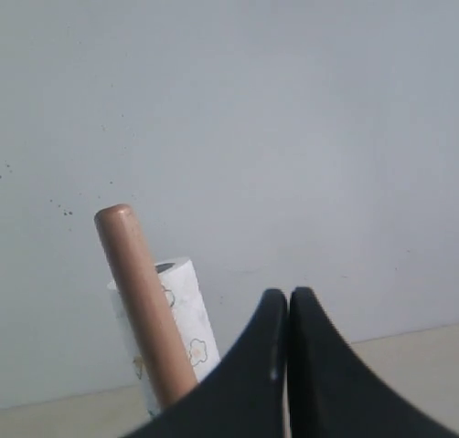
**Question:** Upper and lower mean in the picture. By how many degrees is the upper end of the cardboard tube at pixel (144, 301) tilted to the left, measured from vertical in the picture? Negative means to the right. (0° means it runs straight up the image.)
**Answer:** 20

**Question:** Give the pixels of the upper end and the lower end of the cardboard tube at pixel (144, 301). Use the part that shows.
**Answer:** (109, 207) and (181, 399)

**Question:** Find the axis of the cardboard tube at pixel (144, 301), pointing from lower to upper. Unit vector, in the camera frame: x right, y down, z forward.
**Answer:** x=-0.34, y=-0.94, z=-0.06

